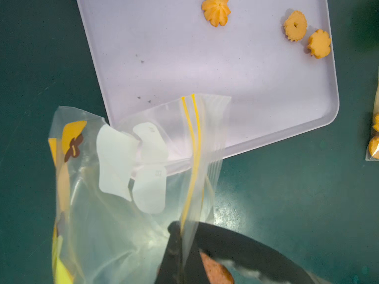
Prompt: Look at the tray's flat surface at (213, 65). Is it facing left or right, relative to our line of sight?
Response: right

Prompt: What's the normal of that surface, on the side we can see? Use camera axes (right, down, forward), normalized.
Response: (0.27, 0.05, -0.96)

